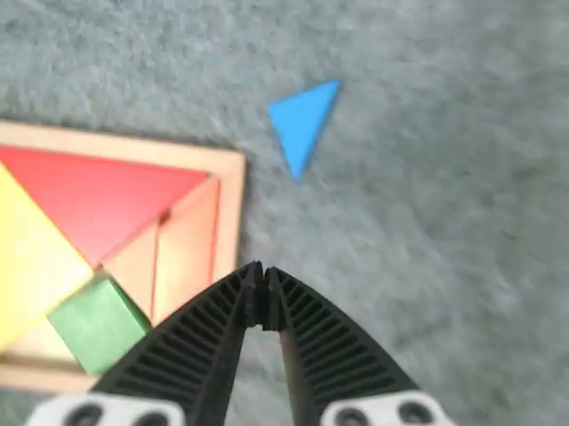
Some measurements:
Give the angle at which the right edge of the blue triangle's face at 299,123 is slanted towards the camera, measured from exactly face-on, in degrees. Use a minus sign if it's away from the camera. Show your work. Normal (right, down, forward): (-0.08, 0.16, -0.98)
Result: 3
